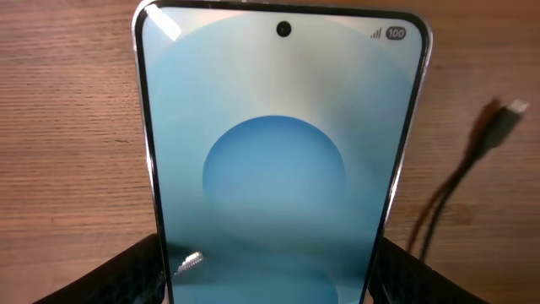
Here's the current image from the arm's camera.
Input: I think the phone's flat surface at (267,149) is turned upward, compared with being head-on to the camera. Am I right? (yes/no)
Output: no
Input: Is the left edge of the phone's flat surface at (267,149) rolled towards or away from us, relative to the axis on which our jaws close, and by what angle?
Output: 0°
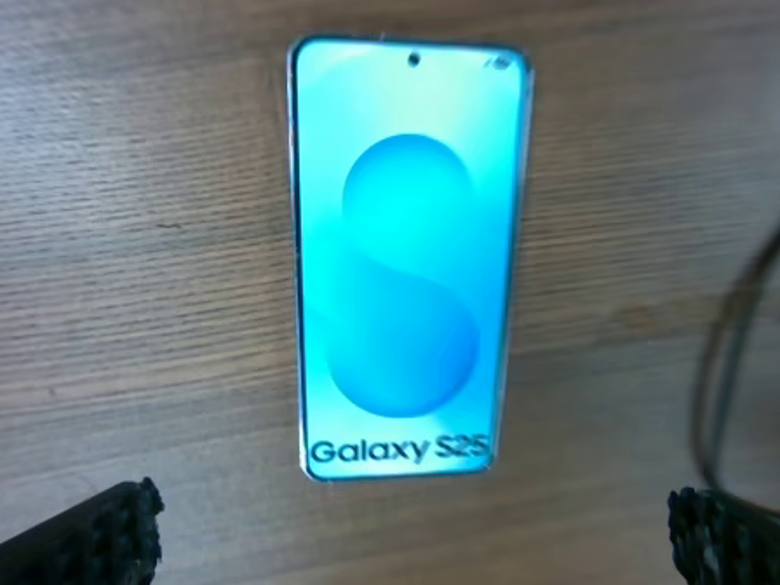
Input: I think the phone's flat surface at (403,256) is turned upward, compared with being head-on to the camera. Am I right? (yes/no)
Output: no
